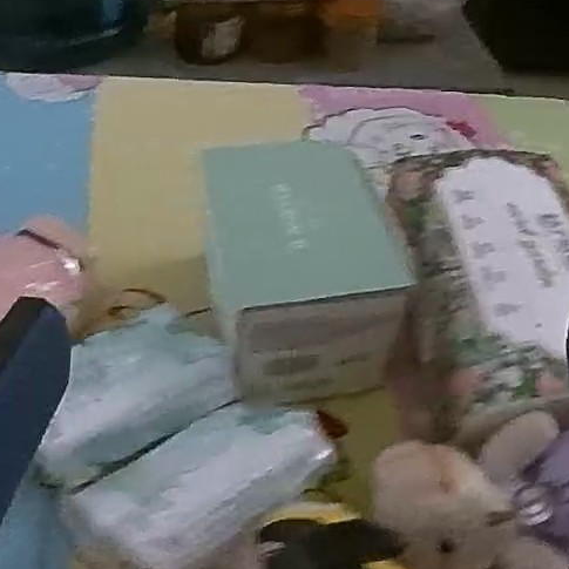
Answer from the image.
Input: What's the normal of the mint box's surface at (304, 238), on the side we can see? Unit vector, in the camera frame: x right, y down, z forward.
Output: [0.06, -0.65, -0.76]
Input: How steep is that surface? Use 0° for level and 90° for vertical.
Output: 2 degrees
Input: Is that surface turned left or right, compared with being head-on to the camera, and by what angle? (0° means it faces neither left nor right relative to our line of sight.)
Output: right by 6 degrees
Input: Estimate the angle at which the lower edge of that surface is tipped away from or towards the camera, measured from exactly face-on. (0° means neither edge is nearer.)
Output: towards the camera by 44 degrees
